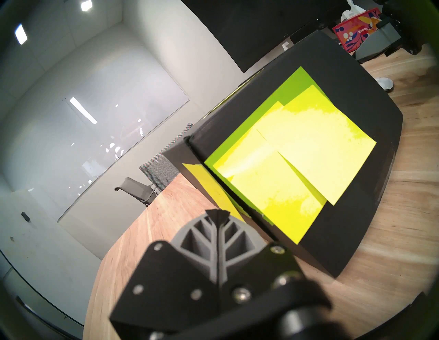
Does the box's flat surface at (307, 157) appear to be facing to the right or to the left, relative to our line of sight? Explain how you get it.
Normal (right, down, forward): (0.10, -0.16, -0.98)
Result: right
